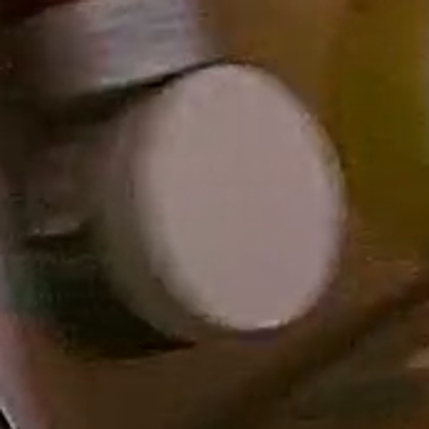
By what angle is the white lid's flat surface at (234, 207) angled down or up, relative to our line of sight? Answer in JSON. {"direction": "up", "degrees": 11}
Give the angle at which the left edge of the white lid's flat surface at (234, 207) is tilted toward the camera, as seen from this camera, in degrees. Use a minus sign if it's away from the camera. 38
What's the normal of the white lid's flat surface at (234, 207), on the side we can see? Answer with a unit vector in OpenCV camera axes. (0.60, -0.15, -0.78)
